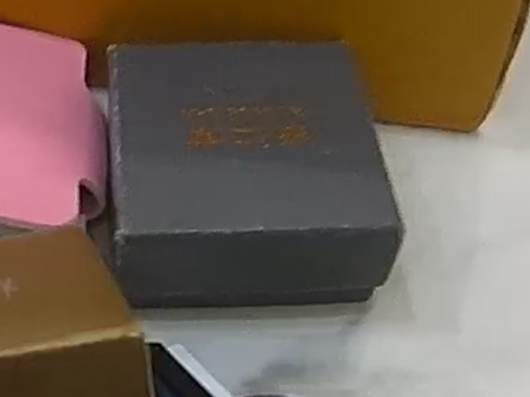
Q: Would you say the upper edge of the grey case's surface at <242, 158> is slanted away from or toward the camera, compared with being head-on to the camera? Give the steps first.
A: Normal (right, down, forward): x=0.13, y=-0.65, z=-0.75
Result: away
